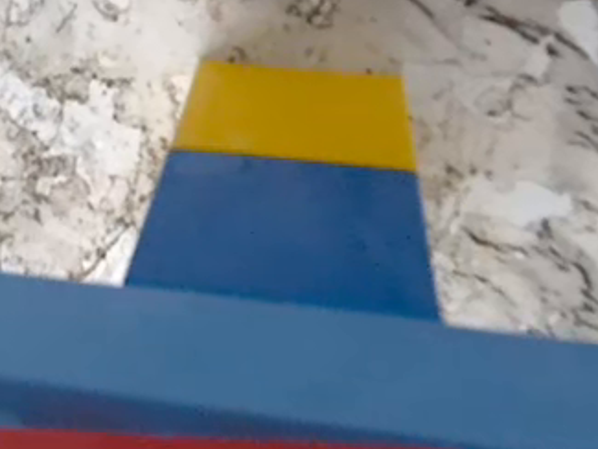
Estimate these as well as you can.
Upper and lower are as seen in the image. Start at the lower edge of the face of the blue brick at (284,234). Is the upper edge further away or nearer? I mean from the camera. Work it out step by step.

Normal (right, down, forward): x=0.05, y=-0.85, z=-0.52
Result: further away

